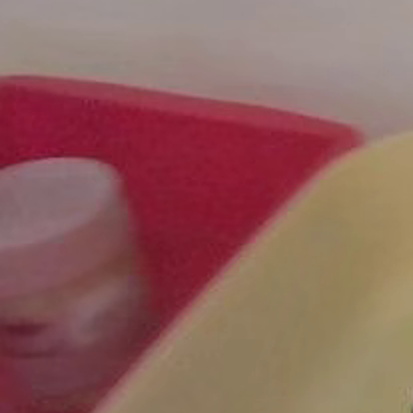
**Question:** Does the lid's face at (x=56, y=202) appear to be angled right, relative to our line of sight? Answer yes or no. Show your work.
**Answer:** Normal (right, down, forward): (-0.23, -0.74, -0.63)
Result: No

